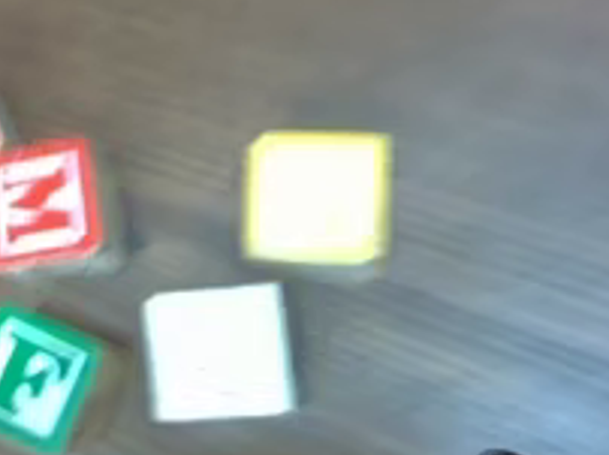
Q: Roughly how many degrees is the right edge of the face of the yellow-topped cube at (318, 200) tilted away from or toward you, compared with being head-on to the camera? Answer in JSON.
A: {"direction": "toward", "degrees": 3}
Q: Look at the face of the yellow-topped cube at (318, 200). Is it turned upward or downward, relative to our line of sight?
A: Up.
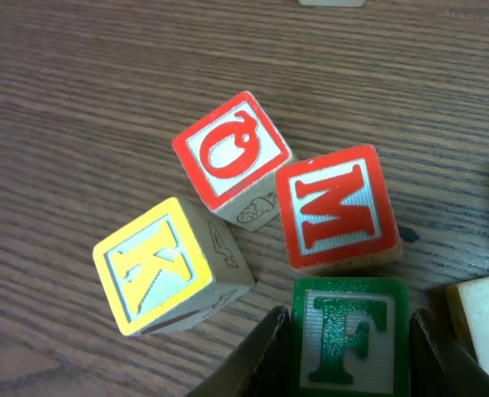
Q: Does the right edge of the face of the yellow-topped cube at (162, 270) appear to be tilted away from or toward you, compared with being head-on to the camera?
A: Toward.
